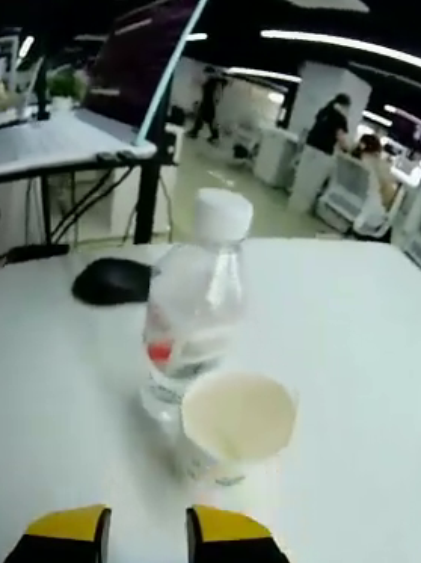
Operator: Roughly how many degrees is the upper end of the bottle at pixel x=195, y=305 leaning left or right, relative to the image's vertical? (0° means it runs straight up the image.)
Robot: right by 20°
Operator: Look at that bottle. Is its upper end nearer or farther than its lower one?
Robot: nearer
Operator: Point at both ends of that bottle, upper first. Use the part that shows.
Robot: x=233, y=192 and x=153, y=417
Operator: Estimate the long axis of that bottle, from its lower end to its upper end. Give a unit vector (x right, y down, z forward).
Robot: [0.32, -0.88, -0.35]
